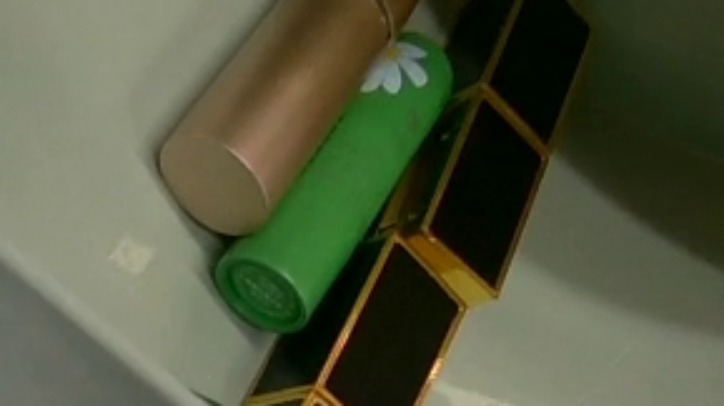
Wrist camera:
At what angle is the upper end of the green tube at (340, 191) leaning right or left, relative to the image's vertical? 34 deg right
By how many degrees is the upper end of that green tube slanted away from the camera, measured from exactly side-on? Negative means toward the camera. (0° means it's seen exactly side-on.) 38
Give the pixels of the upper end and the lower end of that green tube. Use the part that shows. (441, 45) and (249, 324)
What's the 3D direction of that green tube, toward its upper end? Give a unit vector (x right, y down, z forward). x=0.46, y=-0.66, z=0.60
